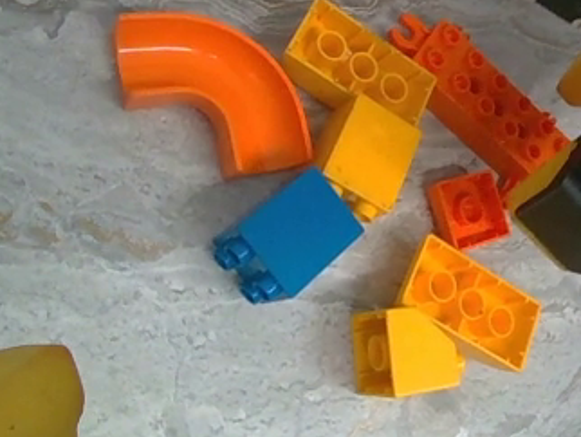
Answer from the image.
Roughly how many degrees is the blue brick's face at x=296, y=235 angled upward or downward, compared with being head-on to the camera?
7° up
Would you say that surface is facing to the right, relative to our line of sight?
Yes
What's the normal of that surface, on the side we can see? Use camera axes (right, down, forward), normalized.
[0.33, -0.14, -0.93]
